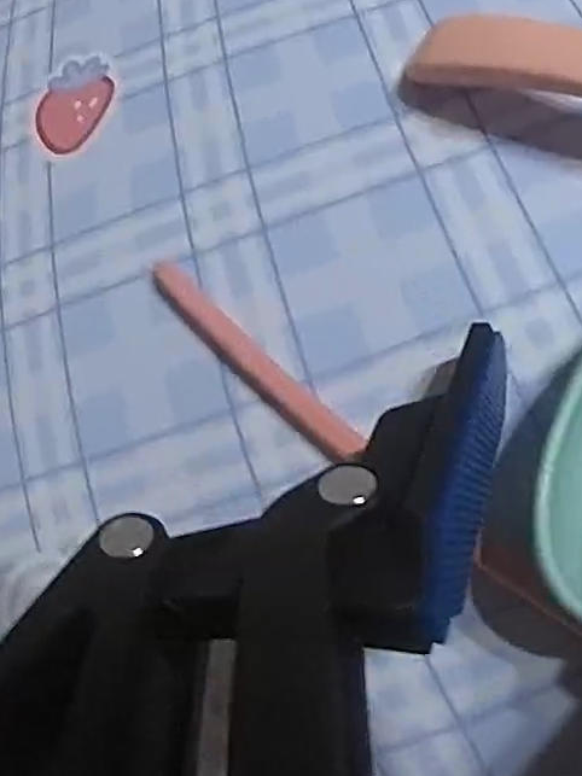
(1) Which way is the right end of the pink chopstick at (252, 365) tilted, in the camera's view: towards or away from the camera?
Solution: Towards.
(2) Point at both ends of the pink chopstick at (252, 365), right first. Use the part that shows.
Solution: (355, 456) and (156, 267)
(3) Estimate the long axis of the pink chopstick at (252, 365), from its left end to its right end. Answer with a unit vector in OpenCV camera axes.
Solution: [0.68, 0.60, -0.41]
